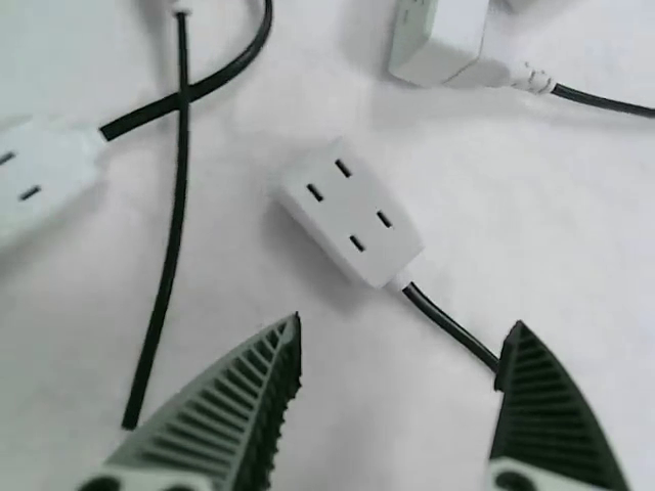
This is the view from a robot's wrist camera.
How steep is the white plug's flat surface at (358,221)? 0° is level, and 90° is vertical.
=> 5°
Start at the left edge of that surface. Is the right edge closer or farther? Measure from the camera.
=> farther
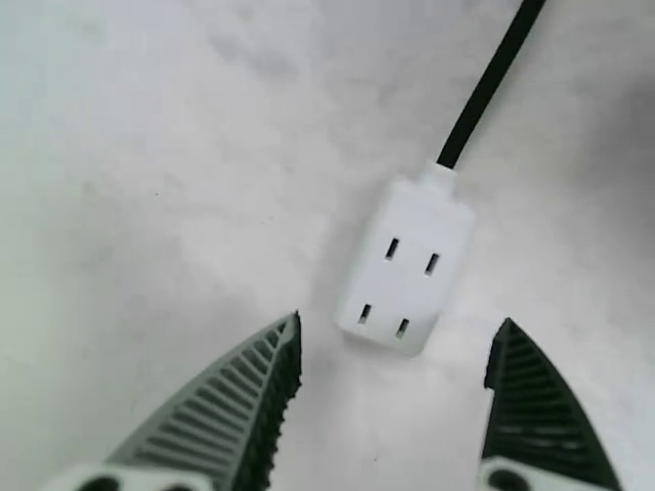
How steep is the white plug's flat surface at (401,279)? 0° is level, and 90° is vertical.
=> 5°
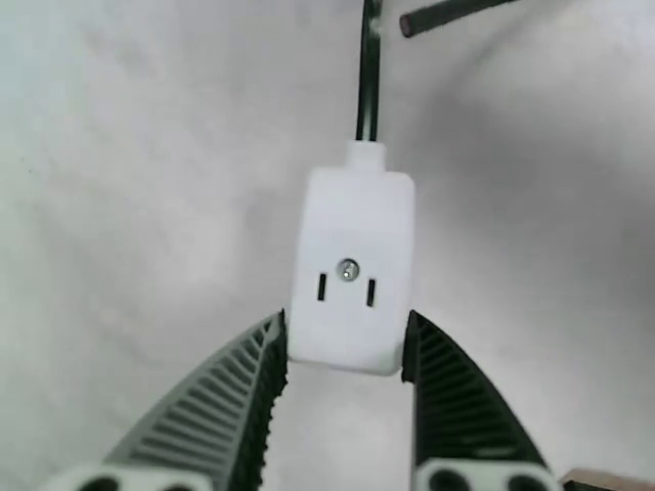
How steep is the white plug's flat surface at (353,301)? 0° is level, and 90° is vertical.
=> 9°
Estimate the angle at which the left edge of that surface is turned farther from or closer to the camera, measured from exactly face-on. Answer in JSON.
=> {"direction": "farther", "degrees": 5}
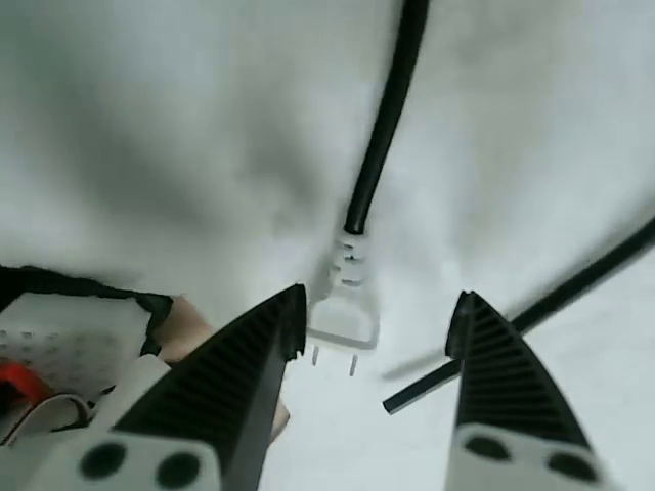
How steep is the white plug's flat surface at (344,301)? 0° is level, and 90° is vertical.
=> 2°
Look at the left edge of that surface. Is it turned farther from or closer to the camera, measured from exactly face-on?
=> farther
